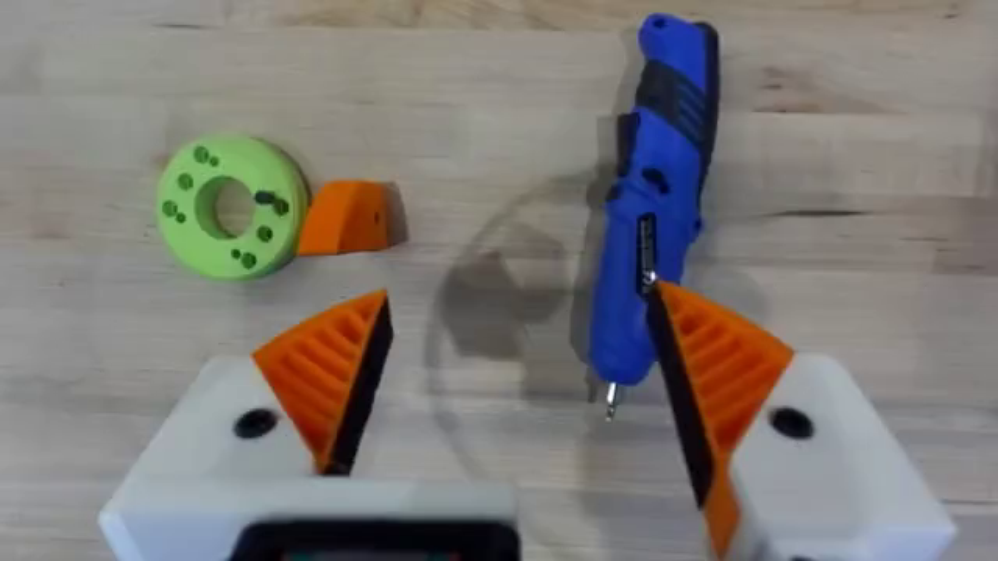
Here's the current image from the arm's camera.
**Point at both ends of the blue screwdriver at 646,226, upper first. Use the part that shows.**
696,17 and 600,417

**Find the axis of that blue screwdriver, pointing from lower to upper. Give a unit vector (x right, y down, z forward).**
x=0.22, y=-0.97, z=-0.05

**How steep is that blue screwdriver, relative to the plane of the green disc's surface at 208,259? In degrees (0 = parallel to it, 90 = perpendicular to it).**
3°

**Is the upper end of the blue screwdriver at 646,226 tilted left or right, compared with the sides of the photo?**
right

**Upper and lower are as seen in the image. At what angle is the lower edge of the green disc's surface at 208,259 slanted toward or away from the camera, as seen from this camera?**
away by 4°

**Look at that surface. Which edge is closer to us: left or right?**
right

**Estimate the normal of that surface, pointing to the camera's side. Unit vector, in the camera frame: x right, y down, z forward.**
x=-0.07, y=0.09, z=-0.99

